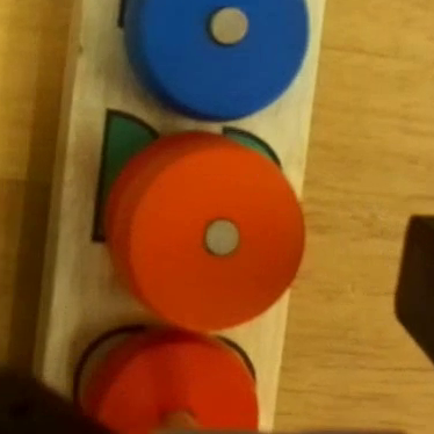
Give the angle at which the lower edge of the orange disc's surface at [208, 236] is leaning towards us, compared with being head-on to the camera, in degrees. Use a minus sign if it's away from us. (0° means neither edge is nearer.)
-12
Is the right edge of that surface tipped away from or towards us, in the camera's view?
Away.
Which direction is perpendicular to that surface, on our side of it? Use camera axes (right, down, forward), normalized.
[0.35, 0.17, -0.92]
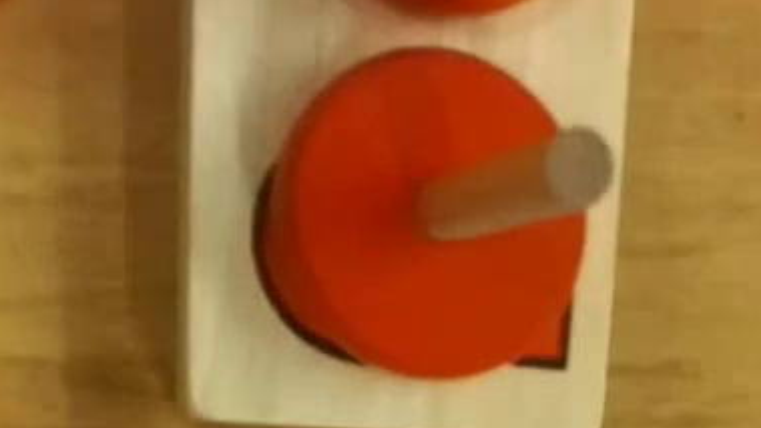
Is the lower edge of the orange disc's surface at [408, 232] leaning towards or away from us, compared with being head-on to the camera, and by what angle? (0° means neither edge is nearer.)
2° towards.
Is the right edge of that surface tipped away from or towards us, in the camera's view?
Away.
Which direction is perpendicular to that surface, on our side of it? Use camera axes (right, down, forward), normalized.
[0.30, -0.05, -0.95]
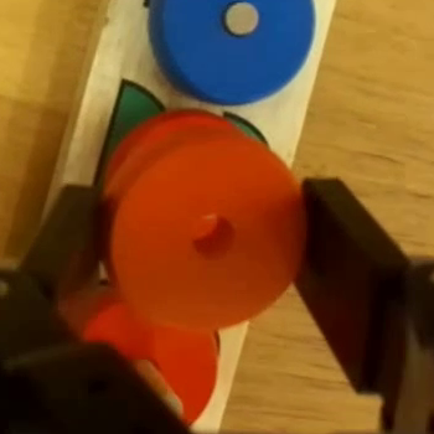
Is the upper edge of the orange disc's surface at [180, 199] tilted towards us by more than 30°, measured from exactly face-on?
Nope.
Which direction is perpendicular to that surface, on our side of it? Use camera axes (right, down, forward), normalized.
[0.26, 0.26, -0.93]
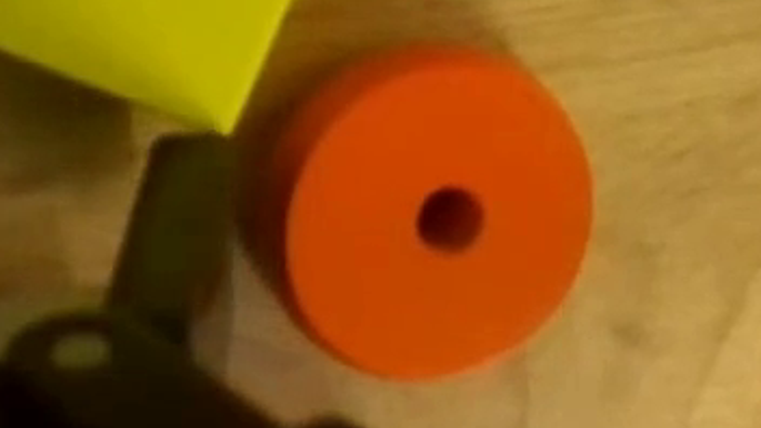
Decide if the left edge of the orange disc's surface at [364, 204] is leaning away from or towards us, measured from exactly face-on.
Towards.
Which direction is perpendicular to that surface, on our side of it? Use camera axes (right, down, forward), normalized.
[0.32, 0.28, -0.91]
